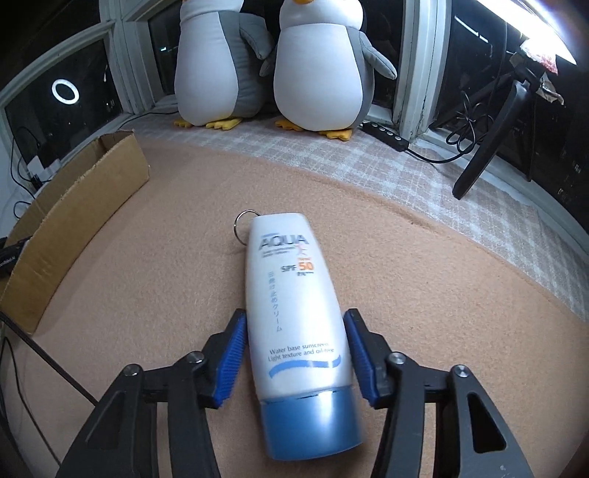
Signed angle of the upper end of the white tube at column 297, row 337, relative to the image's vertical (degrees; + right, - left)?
-6
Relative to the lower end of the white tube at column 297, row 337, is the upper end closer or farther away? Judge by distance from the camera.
farther away
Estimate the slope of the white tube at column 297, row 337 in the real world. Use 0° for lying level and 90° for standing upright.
2 degrees
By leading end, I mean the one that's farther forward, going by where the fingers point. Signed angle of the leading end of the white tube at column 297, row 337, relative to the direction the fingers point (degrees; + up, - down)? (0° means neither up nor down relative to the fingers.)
38
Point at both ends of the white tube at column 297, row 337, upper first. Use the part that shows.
column 285, row 213 and column 310, row 458
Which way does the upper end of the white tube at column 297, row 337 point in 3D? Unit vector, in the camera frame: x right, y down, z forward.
(-0.09, -0.75, 0.65)
